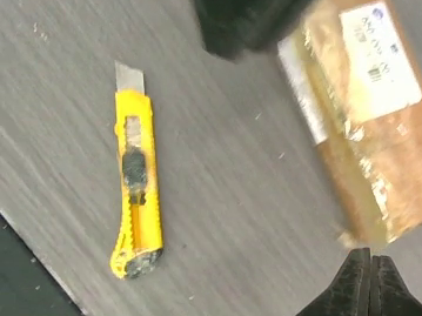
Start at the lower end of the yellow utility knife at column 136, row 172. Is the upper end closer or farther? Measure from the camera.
Farther.
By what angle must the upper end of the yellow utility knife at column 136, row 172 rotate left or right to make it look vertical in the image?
Turn it right by 4°.
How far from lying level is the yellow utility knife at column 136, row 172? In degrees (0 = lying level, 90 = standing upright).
1°.
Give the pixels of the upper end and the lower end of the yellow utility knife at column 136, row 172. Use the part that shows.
column 130, row 64 and column 143, row 276
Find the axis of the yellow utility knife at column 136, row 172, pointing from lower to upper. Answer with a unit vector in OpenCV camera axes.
[-0.05, -0.98, 0.18]
